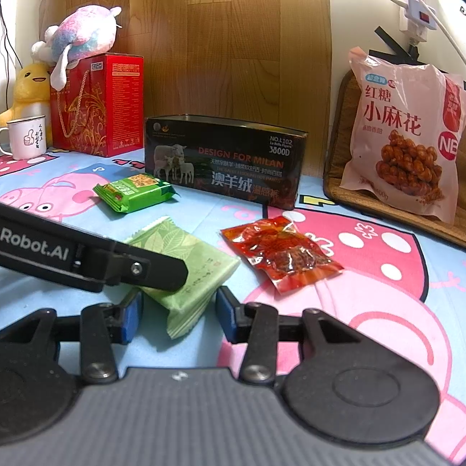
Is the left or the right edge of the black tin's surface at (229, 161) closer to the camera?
Right
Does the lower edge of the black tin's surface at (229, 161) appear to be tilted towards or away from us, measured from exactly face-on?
Away
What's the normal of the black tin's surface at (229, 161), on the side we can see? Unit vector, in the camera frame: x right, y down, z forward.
x=-0.31, y=0.42, z=-0.85
